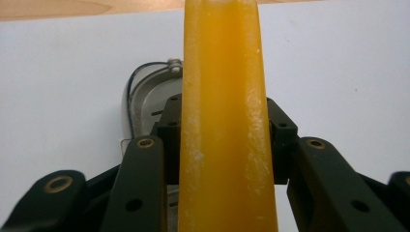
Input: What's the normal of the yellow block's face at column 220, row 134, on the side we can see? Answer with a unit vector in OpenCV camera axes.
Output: (-0.03, -0.26, -0.96)
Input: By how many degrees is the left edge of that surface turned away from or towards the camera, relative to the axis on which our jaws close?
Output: 2° away
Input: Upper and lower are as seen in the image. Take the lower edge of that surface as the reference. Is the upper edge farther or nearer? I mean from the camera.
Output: farther
